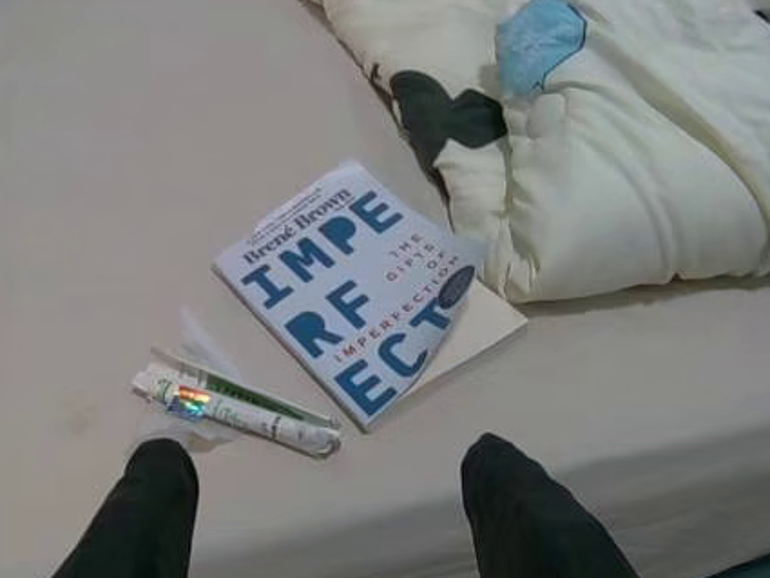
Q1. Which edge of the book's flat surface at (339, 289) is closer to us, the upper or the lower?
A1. the lower edge

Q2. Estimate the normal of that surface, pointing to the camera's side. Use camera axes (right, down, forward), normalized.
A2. [-0.13, -0.64, -0.76]

